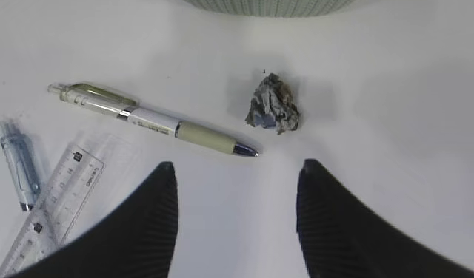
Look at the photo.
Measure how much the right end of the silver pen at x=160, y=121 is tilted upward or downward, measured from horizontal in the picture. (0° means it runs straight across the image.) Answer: 20° down
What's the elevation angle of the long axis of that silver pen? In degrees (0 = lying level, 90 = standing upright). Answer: 0°
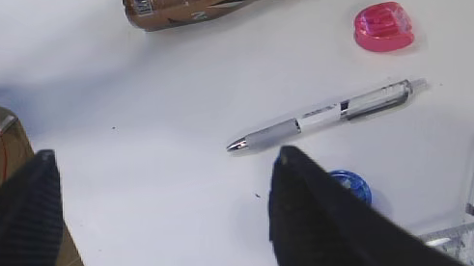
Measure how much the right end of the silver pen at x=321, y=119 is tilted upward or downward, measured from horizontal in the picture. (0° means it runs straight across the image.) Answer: 18° up
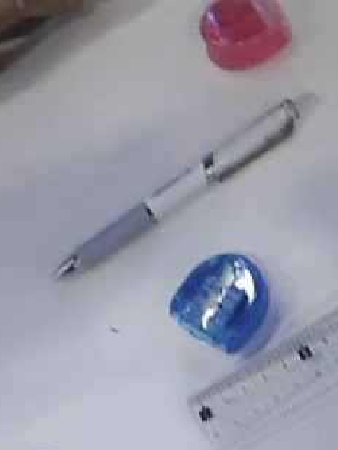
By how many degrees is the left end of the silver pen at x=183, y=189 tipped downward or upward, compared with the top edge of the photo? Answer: 34° down
